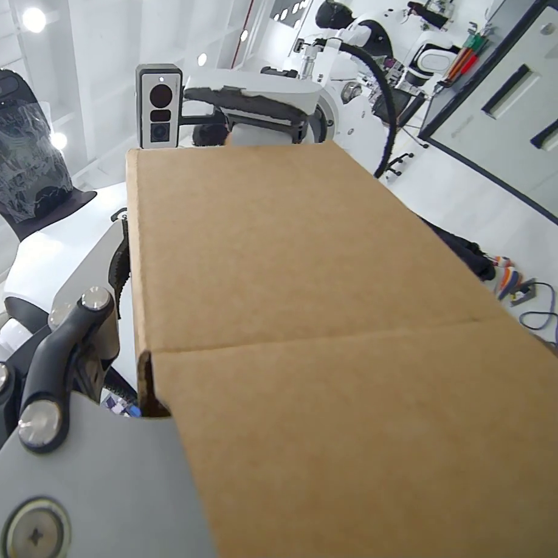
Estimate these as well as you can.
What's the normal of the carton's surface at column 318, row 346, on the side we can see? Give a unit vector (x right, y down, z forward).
x=0.25, y=-0.56, z=-0.79
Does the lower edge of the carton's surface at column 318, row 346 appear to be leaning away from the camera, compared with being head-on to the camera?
no
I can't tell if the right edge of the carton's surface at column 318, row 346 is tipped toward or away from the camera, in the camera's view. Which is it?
away
